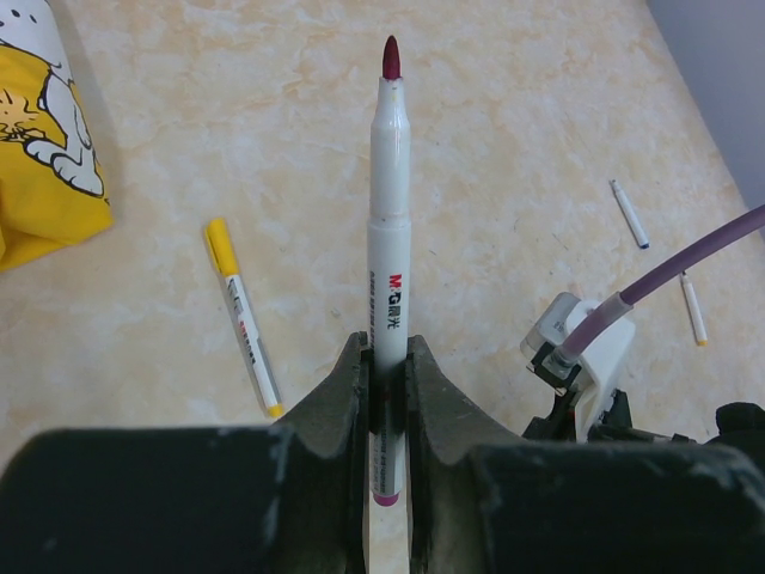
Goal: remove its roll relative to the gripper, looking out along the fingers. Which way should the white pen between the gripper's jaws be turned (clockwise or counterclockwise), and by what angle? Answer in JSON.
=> {"turn": "CCW", "degrees": 1}
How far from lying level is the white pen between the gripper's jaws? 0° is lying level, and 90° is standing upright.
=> 41°.
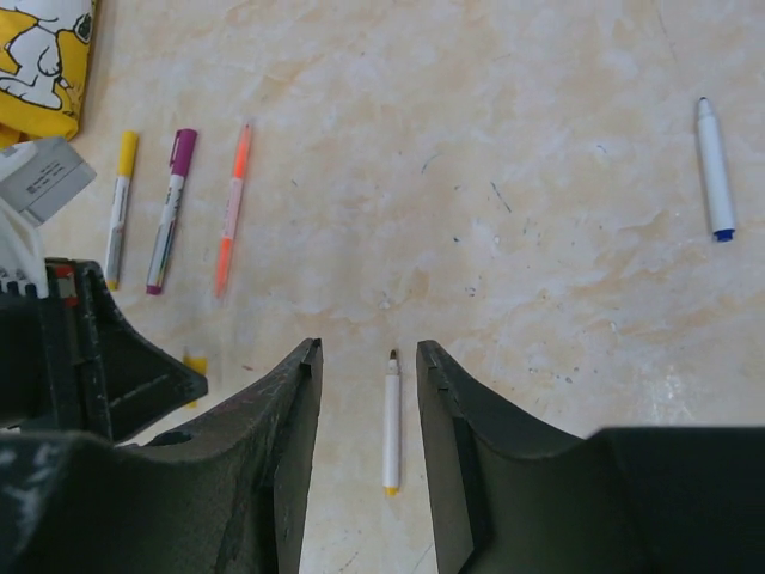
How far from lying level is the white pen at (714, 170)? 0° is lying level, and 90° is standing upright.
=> 2°.
